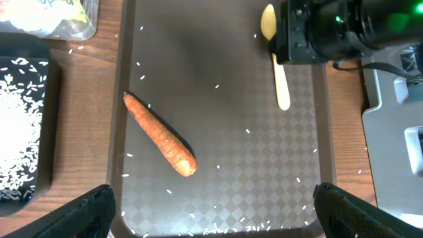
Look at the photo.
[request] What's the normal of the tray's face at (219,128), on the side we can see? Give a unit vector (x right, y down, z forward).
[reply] (0.18, -0.17, -0.97)
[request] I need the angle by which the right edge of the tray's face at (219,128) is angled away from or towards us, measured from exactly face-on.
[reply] Away from us by 13 degrees.
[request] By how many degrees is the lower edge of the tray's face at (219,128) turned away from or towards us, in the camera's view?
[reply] Towards us by 7 degrees.
